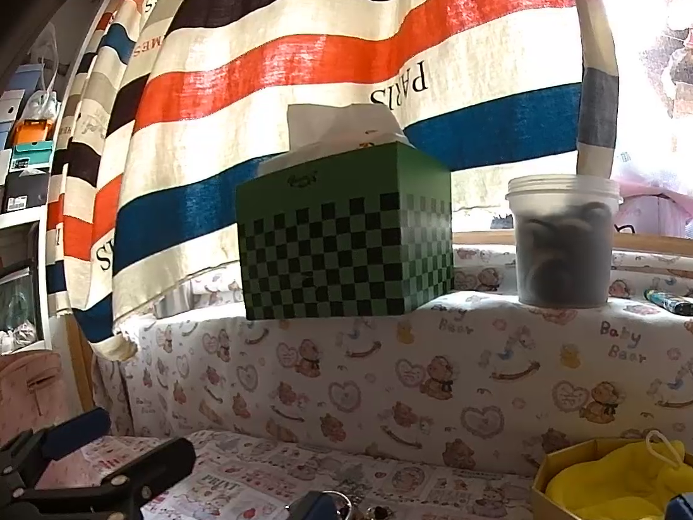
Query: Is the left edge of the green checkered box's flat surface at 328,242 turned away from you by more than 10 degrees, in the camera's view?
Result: Yep
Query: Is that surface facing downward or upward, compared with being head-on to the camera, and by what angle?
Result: 4 degrees down
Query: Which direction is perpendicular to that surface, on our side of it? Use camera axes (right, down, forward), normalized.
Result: x=-0.53, y=0.09, z=-0.85
